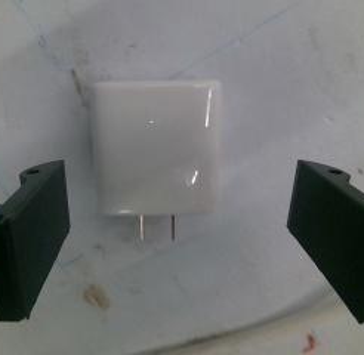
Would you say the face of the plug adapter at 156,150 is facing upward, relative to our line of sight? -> No.
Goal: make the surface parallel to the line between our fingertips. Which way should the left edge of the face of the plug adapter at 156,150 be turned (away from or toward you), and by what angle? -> Turn it 2 deg toward me.
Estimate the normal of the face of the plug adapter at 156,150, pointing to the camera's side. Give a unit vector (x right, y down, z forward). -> [0.06, 0.24, -0.97]
